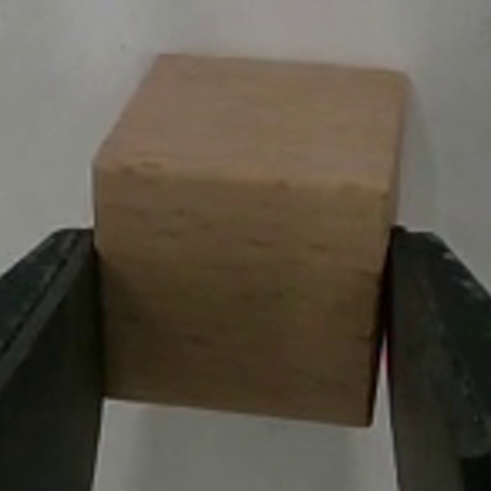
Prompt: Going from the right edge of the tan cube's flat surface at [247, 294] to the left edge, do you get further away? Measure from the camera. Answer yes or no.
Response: Yes.

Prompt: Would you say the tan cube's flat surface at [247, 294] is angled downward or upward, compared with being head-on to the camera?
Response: Down.

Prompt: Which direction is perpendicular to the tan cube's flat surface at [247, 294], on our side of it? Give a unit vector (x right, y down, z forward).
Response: x=-0.18, y=0.52, z=-0.83

